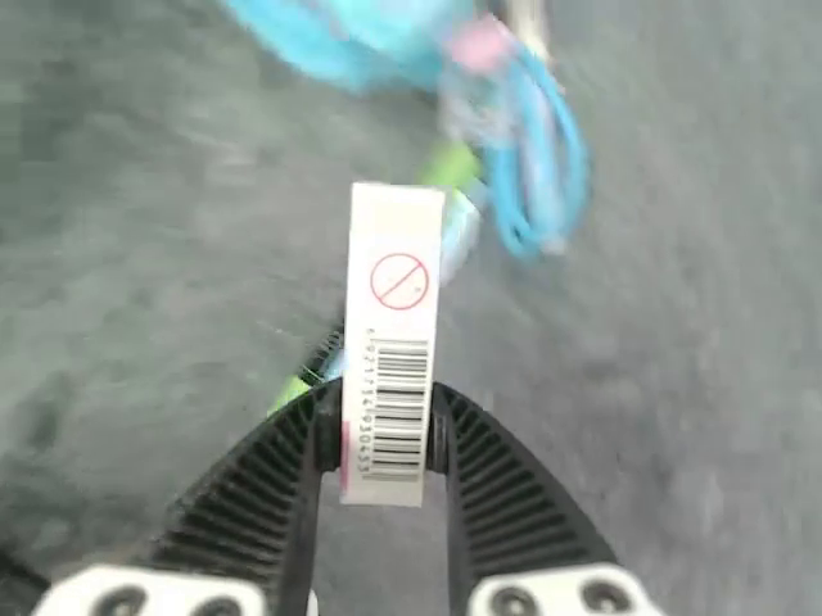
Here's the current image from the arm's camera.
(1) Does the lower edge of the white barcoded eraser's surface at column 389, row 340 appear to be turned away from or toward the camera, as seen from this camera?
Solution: away
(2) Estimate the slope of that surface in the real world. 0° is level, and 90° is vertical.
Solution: 16°
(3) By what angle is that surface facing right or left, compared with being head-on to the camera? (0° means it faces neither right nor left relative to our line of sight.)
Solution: left by 3°
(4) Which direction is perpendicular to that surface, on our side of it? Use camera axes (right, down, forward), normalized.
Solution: x=-0.02, y=0.18, z=-0.98
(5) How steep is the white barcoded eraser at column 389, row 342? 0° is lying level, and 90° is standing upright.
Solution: 11°
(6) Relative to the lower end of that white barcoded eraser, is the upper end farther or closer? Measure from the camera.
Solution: closer
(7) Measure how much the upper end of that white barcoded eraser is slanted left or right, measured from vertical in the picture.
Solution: right by 4°
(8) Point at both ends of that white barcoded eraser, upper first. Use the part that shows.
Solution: column 401, row 184 and column 376, row 505
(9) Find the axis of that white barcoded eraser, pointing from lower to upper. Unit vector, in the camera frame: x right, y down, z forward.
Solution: x=0.08, y=-0.98, z=-0.18
